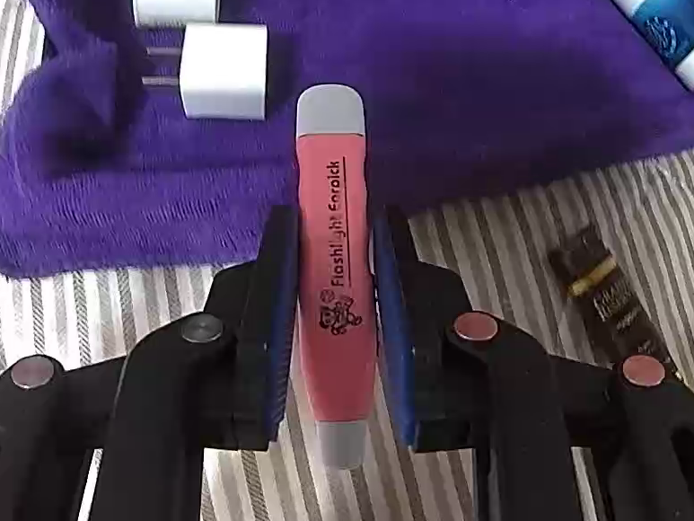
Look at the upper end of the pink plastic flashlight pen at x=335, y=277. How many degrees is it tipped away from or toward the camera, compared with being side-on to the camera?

4° away

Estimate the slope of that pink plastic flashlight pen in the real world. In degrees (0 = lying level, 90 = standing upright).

8°

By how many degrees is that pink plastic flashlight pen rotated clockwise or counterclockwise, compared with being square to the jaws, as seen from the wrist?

2° counterclockwise

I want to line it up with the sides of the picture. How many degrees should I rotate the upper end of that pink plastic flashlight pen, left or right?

Turn it 2° right

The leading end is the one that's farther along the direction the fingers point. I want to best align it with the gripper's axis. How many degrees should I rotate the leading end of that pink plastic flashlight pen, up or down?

Turn it 51° down

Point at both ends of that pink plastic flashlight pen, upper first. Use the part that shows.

x=330, y=84 and x=340, y=468

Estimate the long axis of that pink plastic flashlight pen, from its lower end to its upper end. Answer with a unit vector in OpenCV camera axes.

x=-0.03, y=-1.00, z=0.09

